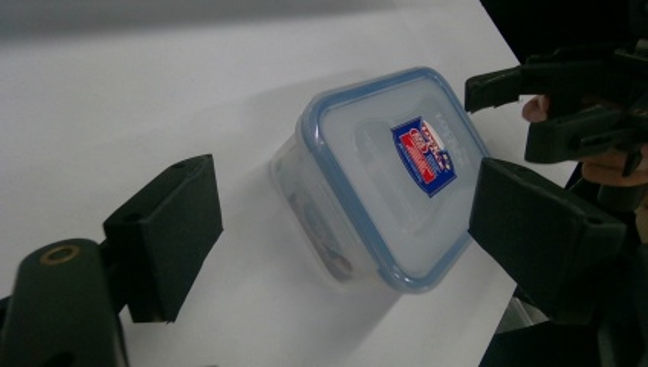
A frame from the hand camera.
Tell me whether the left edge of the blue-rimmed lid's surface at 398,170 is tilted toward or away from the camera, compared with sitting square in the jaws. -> Toward the camera.
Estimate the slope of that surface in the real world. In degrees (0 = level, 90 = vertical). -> 2 deg.
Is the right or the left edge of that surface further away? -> The right edge.
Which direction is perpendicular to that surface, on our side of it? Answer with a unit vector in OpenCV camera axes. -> (0.53, -0.35, -0.77)
